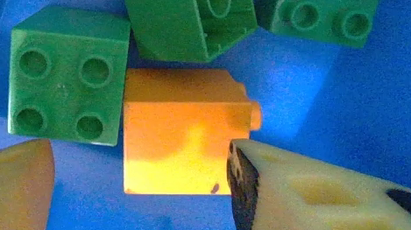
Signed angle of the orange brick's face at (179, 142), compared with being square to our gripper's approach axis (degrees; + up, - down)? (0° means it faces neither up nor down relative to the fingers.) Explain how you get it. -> Normal (right, down, forward): (0.19, 0.39, -0.90)
Fingers: (-0.16, -0.65, 0.75)
Result: 18
